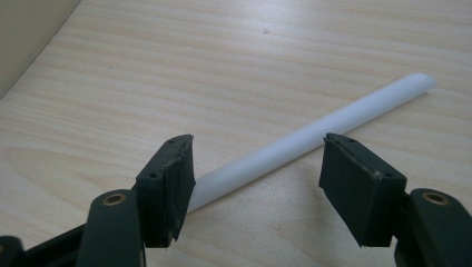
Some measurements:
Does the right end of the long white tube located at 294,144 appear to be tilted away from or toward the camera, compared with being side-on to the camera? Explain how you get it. Ends: right 430,76; left 183,200
Axis, left to right (right, down, forward): (0.89, -0.42, 0.16)
Result: Away.
